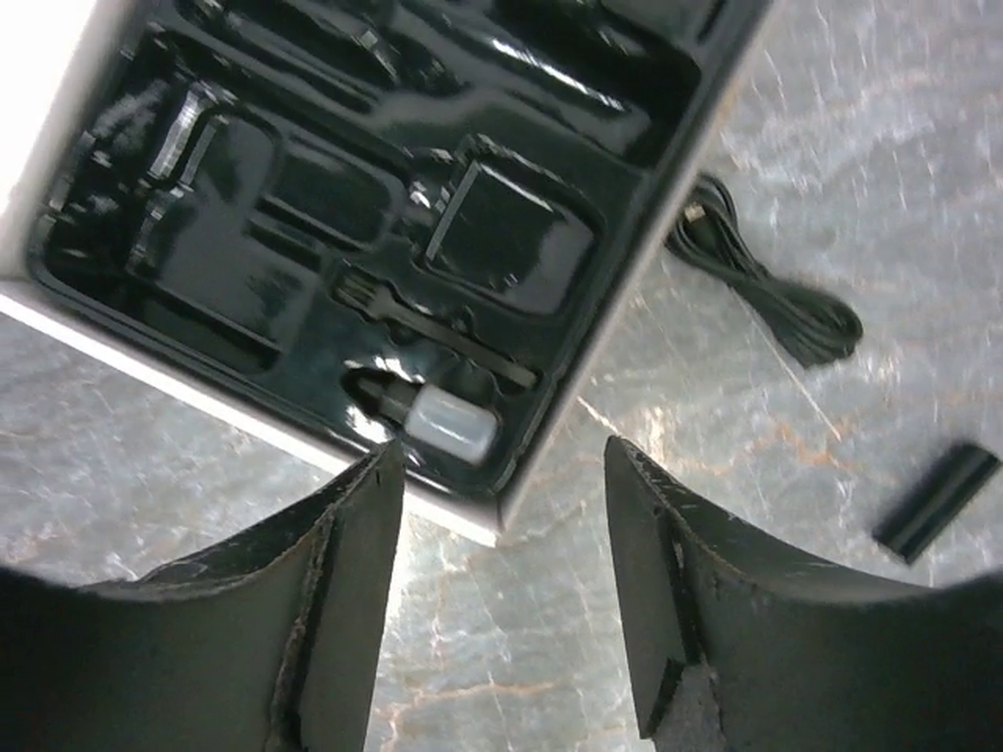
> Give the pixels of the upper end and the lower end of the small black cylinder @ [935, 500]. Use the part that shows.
[981, 447] and [891, 551]
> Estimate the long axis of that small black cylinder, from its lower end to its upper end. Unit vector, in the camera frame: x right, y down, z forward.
x=0.65, y=-0.76, z=-0.03
